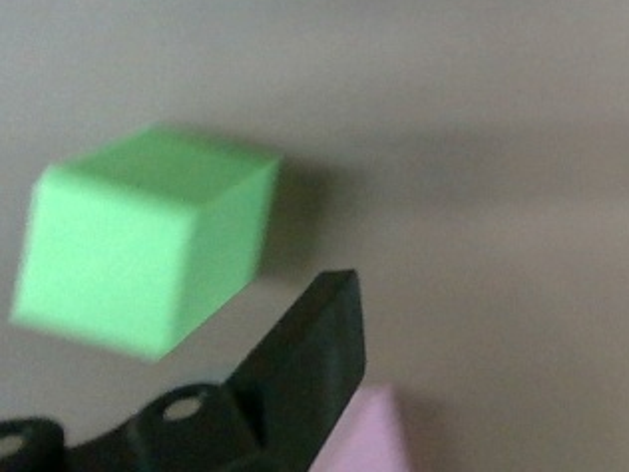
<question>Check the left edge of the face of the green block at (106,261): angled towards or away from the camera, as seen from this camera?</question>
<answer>away</answer>
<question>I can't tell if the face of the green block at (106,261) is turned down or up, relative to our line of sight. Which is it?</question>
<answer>down</answer>
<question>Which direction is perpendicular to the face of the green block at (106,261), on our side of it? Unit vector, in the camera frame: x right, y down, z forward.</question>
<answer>[-0.36, 0.36, -0.86]</answer>
